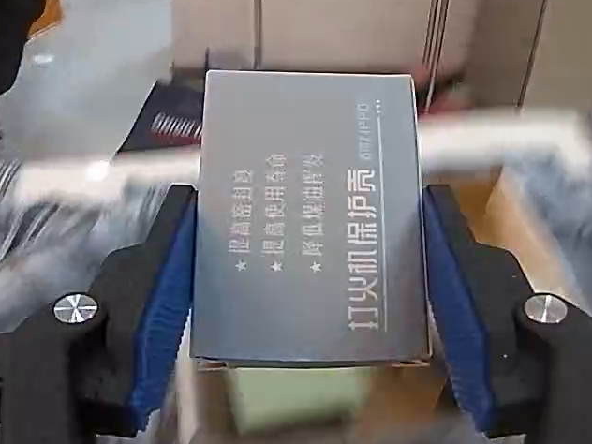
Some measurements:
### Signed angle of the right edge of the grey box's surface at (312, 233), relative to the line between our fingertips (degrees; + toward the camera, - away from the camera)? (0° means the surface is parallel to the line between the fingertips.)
-2

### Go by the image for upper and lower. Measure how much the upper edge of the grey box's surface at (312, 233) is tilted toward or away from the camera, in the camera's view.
12 degrees away from the camera

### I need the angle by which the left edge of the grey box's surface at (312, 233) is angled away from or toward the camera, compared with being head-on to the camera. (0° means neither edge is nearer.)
3 degrees toward the camera

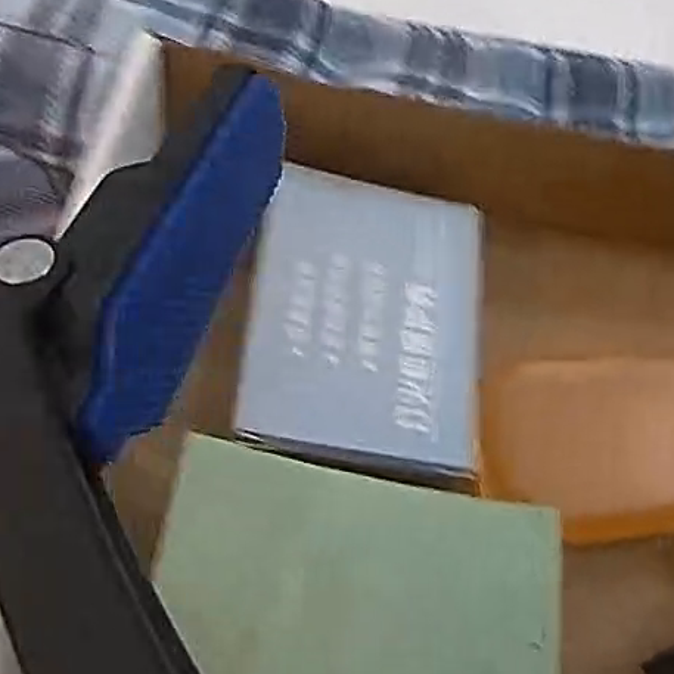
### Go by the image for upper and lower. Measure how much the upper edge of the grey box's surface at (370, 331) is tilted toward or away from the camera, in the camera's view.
21 degrees away from the camera

